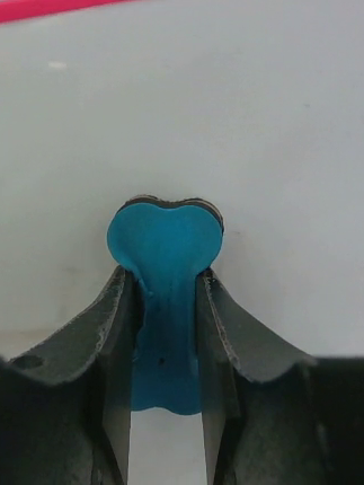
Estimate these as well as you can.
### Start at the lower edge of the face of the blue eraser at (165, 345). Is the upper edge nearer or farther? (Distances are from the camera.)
Nearer.

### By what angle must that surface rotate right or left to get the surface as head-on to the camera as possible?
0 degrees.

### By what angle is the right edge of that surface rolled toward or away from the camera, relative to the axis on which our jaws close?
0 degrees.

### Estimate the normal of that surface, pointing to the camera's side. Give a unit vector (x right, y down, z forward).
[0.03, 0.22, -0.97]

